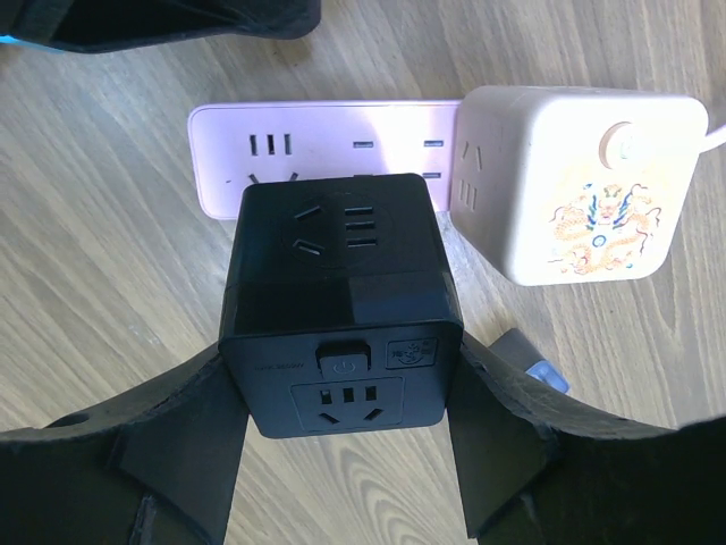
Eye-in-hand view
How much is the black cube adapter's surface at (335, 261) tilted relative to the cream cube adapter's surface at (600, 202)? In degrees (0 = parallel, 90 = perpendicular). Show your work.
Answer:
Normal (right, down, forward): [-0.02, -0.64, -0.77]
Other normal: [0.14, 0.39, -0.91]
Result: 63°
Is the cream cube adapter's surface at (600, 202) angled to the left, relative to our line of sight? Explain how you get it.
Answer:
Normal (right, down, forward): [0.14, 0.39, -0.91]
Result: No
